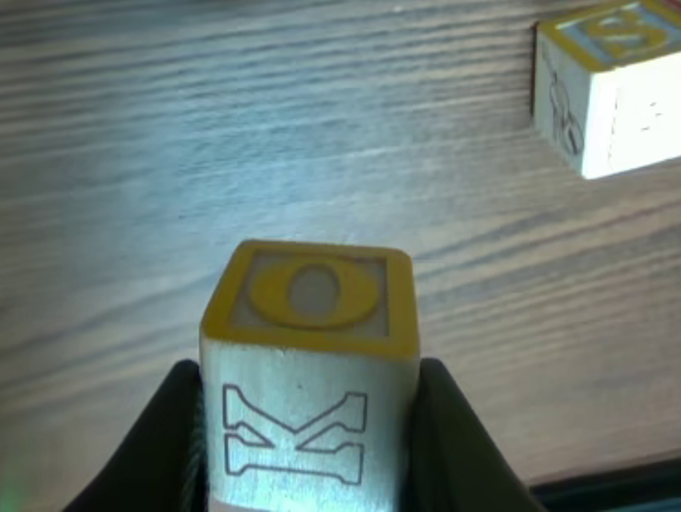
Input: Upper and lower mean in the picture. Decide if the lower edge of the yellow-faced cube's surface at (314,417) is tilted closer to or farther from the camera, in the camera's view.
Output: farther
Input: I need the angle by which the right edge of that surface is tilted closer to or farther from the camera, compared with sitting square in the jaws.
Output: closer by 5 deg
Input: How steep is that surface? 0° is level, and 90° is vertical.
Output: 25 deg
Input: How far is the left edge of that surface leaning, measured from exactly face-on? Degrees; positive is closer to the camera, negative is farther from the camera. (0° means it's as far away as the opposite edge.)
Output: -4
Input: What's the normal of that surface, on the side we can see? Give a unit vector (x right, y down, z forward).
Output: [-0.01, 0.39, -0.92]
